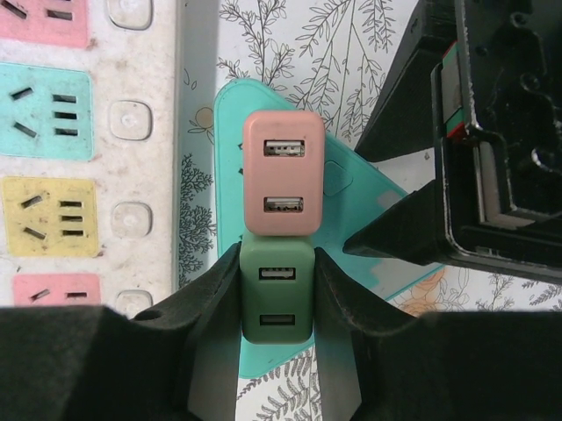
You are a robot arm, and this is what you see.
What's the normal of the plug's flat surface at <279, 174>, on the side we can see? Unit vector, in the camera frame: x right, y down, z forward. x=0.03, y=0.24, z=-0.97
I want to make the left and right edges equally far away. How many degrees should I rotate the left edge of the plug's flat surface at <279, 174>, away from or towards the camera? turn it 2 deg away from the camera
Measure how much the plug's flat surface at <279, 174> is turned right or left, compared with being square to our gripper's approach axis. 3 deg right
